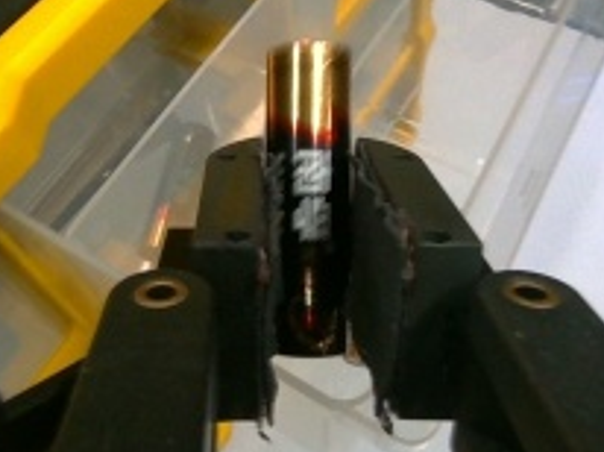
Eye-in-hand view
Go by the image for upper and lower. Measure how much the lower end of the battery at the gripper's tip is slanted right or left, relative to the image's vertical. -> 1° right
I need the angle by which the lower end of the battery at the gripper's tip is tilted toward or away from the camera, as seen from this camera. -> 5° away
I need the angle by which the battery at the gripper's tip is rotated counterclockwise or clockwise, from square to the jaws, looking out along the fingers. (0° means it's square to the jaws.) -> 1° counterclockwise
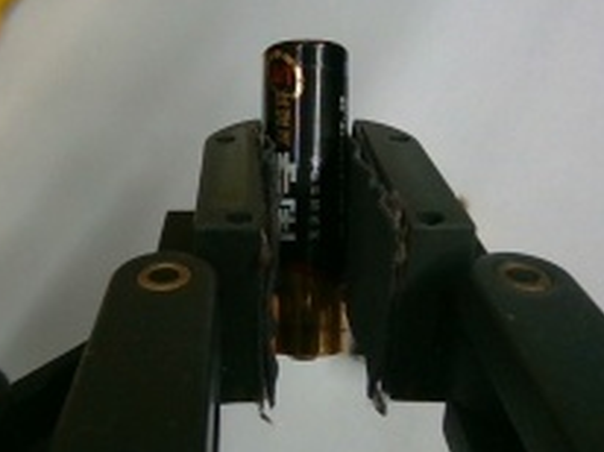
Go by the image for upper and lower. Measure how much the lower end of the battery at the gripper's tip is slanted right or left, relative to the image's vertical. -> 3° right
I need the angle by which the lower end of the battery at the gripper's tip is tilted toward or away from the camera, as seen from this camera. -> 8° toward
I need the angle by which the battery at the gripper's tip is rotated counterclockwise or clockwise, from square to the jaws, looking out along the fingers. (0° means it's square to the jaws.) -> 2° counterclockwise
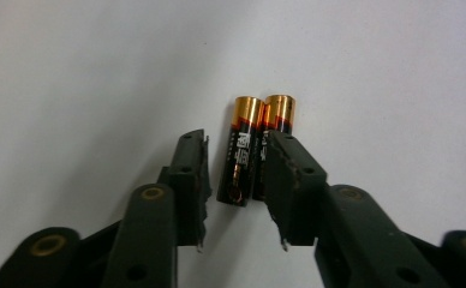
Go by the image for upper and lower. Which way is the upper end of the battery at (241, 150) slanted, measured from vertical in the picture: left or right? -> right
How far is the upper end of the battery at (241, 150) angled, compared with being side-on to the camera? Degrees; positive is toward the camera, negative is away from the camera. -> -6
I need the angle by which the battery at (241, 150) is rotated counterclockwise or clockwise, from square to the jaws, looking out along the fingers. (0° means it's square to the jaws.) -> 12° clockwise
